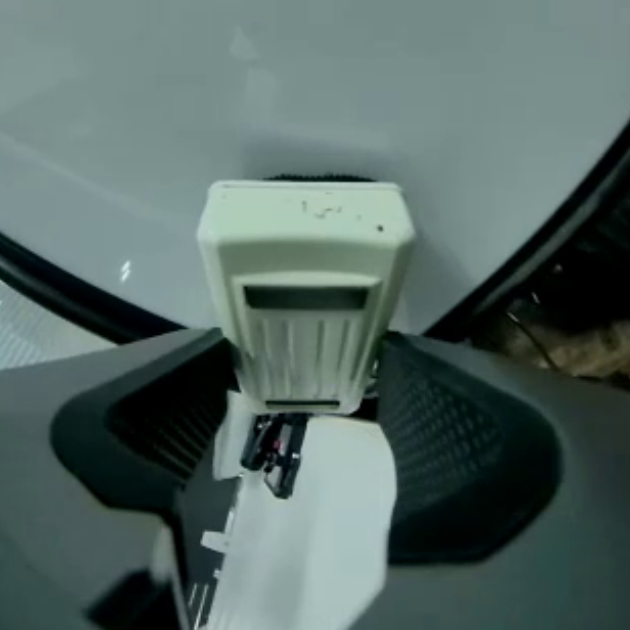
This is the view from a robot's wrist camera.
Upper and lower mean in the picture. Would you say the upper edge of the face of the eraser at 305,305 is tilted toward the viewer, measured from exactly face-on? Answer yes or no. Yes.
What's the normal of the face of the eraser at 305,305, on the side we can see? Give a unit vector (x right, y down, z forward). (0.01, 0.76, -0.65)
